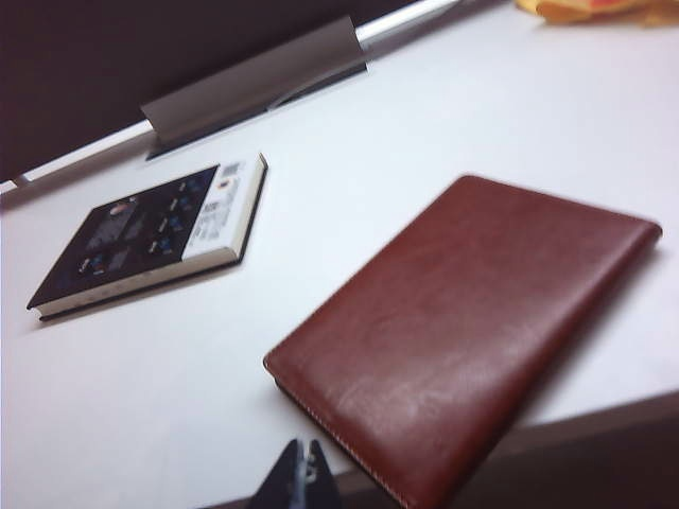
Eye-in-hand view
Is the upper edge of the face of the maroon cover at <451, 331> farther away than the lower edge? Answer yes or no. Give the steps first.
Normal (right, down, forward): x=-0.37, y=-0.69, z=-0.62
Result: Yes.

